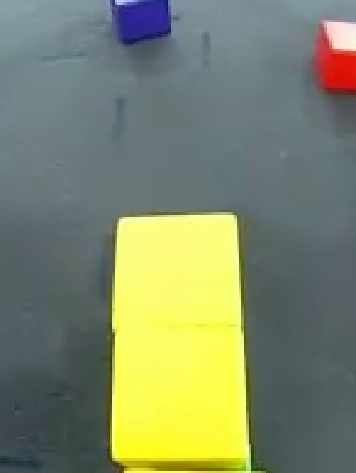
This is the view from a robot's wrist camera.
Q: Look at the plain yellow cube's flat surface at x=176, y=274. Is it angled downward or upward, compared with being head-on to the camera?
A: up
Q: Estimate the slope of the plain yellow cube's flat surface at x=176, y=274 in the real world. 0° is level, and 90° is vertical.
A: 1 deg
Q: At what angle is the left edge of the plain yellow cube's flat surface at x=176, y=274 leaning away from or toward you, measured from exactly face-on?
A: 4 deg away
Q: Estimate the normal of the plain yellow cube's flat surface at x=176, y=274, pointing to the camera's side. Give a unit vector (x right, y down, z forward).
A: [-0.06, -0.49, -0.87]
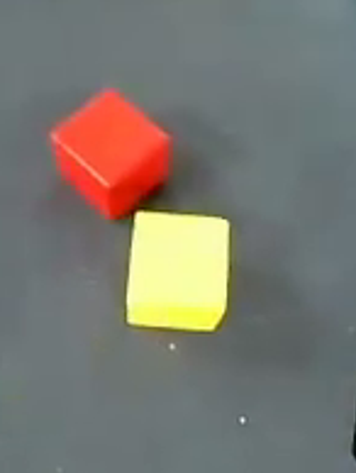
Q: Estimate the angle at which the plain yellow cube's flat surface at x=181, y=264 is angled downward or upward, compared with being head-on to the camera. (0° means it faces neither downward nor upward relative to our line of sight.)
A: 19 deg up
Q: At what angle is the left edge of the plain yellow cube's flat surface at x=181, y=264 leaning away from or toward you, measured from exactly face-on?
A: 4 deg toward
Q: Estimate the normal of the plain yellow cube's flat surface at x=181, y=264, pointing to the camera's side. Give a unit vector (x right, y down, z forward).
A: [0.06, -0.38, -0.92]
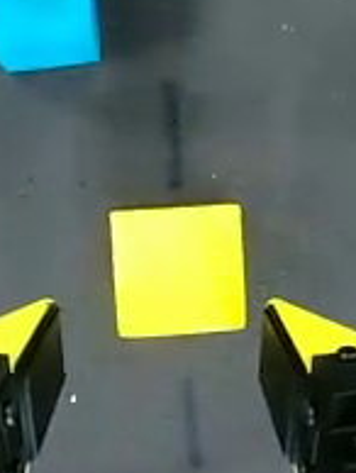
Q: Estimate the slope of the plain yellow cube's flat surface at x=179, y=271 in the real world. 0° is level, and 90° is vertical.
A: 2 deg
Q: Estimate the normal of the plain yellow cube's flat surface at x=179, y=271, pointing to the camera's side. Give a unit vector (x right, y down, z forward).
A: [0.02, 0.08, -1.00]
